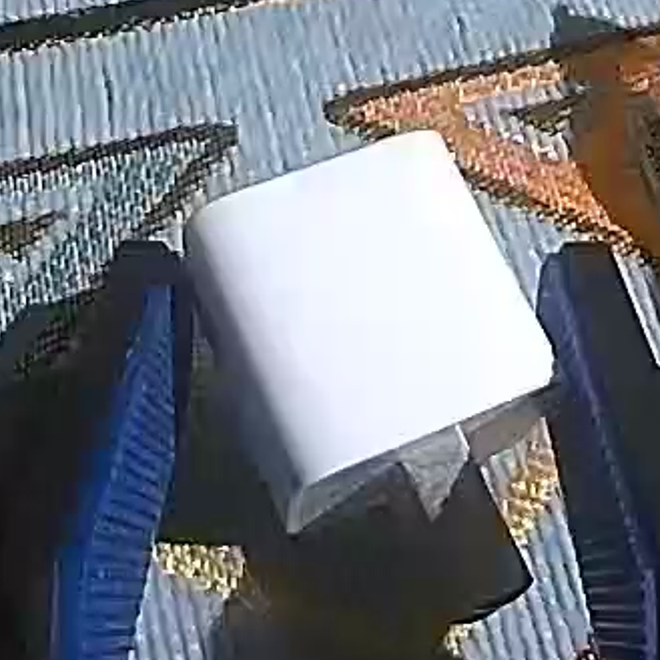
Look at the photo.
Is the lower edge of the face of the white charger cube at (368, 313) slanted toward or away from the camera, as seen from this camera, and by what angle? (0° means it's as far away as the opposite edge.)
20° toward.
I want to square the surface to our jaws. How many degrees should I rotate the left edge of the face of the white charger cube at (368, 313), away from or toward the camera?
Turn it 4° away from the camera.
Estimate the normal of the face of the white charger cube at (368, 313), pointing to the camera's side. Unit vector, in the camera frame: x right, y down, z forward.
[0.07, -0.32, -0.94]
